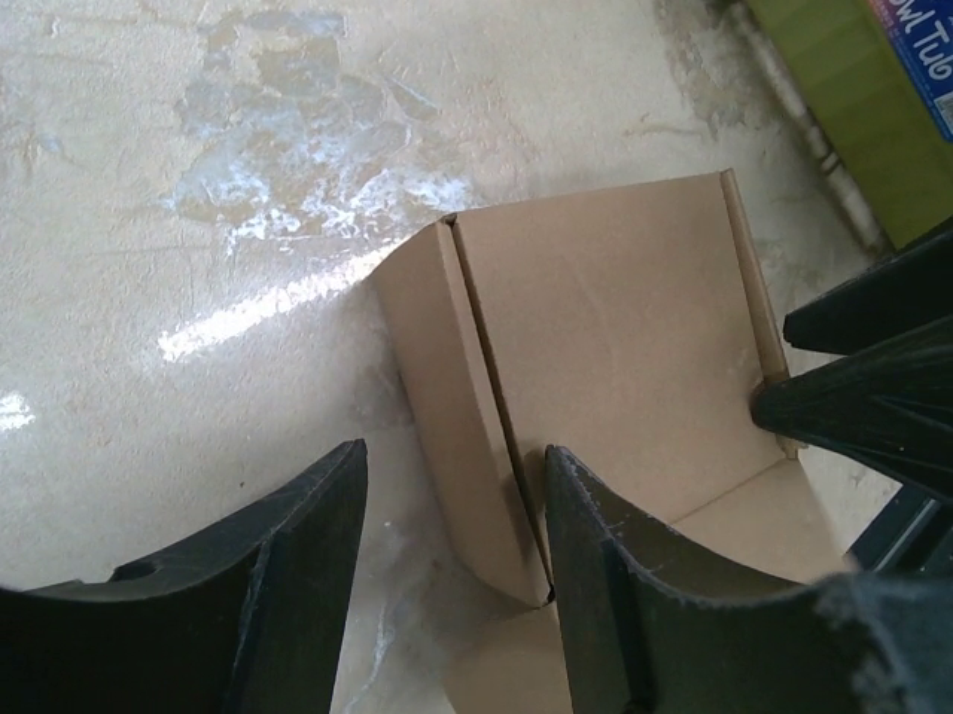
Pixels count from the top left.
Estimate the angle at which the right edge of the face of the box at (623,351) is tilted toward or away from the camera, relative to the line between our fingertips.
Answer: away by 27 degrees
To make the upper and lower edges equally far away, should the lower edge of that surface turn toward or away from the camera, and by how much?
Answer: turn it away from the camera by 7 degrees
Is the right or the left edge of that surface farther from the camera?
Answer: right
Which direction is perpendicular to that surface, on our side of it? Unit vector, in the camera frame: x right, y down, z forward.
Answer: [0.45, -0.09, -0.89]
